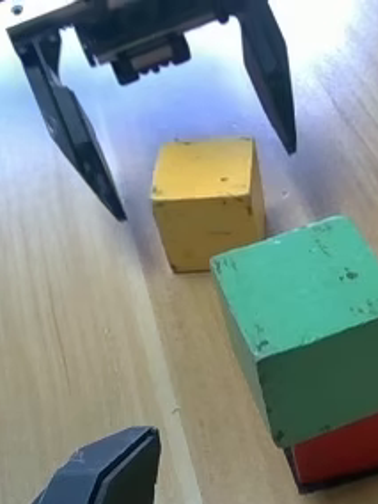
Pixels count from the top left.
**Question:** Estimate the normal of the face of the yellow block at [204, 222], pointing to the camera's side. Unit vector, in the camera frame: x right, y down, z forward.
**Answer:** x=-0.07, y=0.61, z=-0.79

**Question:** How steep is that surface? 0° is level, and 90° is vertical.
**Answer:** 86 deg.

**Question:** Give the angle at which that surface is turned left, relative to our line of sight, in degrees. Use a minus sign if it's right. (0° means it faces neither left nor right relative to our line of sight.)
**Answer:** 4

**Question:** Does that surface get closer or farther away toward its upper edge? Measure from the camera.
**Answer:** Closer.

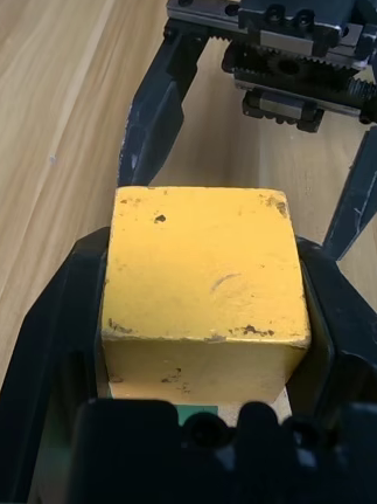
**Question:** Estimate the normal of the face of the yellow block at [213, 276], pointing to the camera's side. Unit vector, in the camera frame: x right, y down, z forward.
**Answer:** x=0.03, y=-0.57, z=-0.82

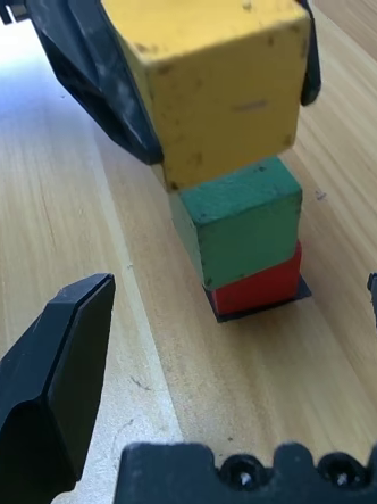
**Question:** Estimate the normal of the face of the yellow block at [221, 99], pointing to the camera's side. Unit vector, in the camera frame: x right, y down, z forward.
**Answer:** x=0.32, y=0.68, z=-0.66

